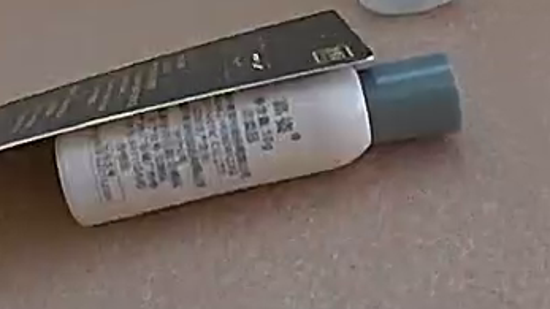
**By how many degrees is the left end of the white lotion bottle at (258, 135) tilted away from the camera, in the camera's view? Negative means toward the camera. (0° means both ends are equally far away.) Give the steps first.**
Ends: left (63, 192); right (456, 88)
Axis, right to left (right, down, forward): (-0.97, 0.26, -0.05)
Result: -2

